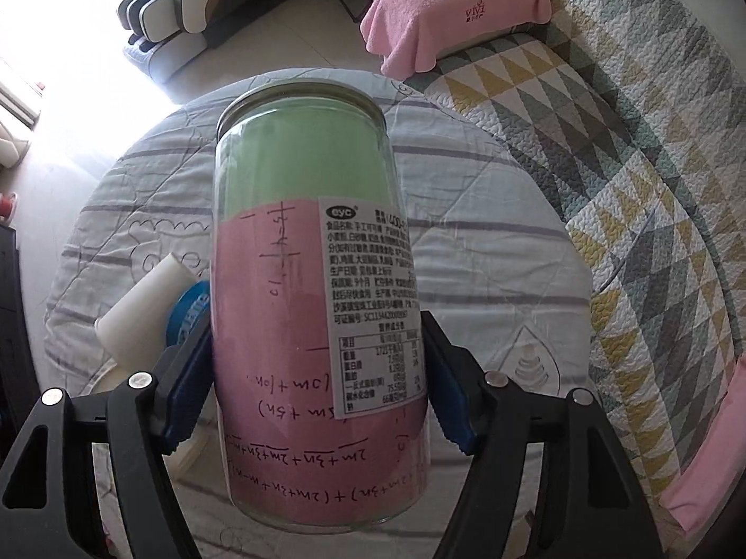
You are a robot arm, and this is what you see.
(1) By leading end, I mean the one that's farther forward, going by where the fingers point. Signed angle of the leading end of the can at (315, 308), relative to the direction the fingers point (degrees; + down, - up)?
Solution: -59
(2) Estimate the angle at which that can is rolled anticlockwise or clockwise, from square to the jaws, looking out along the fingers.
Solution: anticlockwise by 3 degrees
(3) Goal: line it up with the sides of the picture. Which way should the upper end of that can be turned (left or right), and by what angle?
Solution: turn it right by 3 degrees
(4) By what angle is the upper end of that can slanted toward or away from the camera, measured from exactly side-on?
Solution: away by 5 degrees
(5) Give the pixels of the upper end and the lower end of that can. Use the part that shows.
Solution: (304, 79) and (327, 532)
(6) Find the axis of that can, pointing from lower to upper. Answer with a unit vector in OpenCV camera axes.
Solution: [-0.09, -0.99, 0.13]
